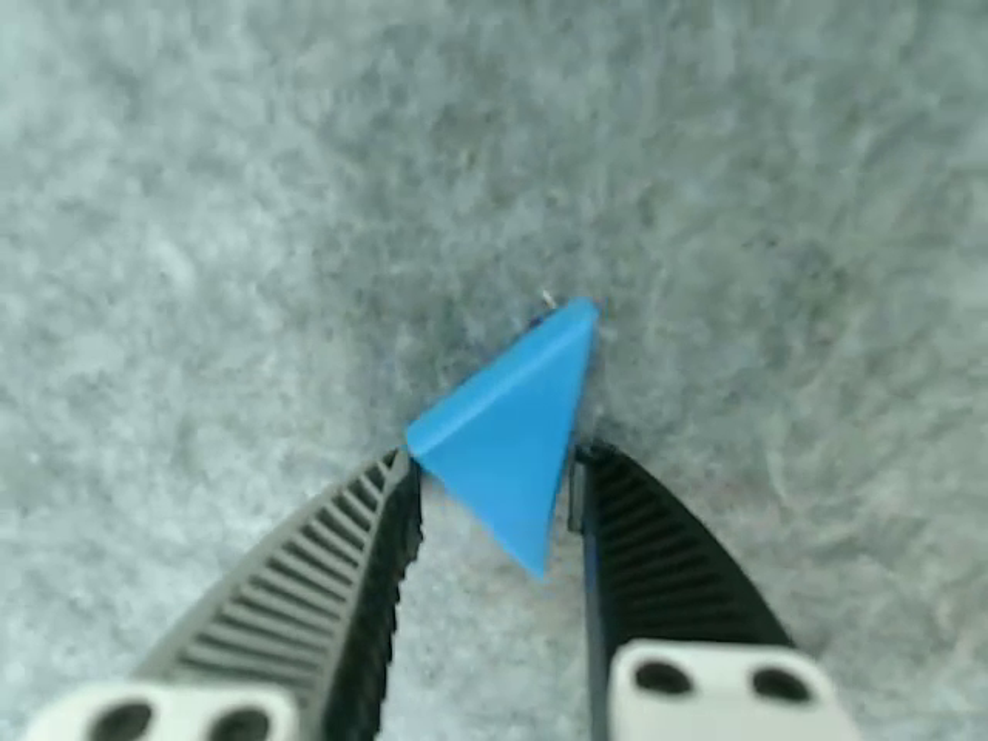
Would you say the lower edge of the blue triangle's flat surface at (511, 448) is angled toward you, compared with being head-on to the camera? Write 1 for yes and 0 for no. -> 0
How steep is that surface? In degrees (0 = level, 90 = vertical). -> 2°
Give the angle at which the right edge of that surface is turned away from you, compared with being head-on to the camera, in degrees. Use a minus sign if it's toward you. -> 3
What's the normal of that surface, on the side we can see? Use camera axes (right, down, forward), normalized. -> x=0.02, y=0.46, z=-0.89
